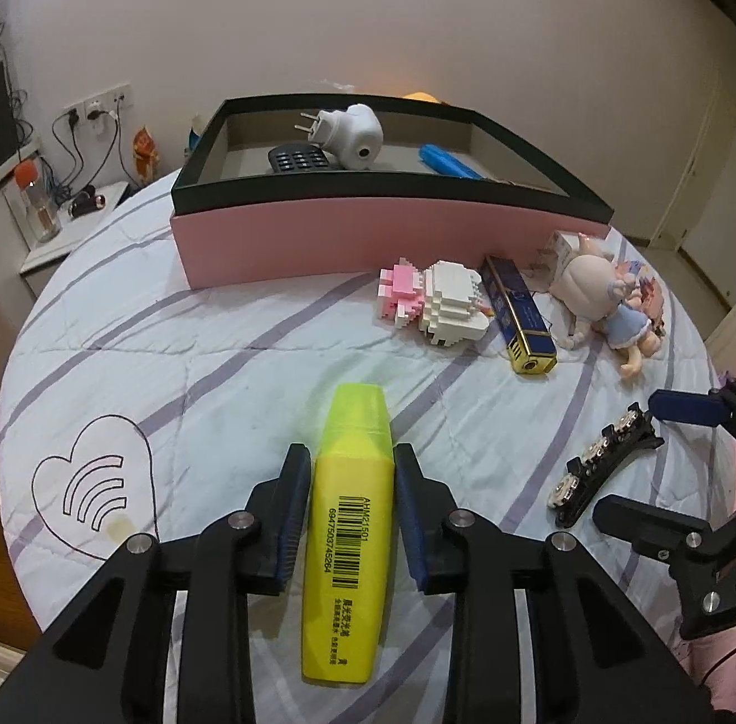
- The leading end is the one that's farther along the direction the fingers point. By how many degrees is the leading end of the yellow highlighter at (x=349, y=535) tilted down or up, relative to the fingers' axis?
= Up by 44°
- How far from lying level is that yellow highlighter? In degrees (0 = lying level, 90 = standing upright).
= 5°
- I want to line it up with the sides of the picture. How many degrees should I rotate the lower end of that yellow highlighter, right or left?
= Turn it right by 4°
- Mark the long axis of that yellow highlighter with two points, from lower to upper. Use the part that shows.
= (x=338, y=682) and (x=358, y=384)
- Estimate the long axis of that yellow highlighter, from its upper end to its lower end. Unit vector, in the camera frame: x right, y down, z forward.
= [-0.03, 0.85, -0.52]
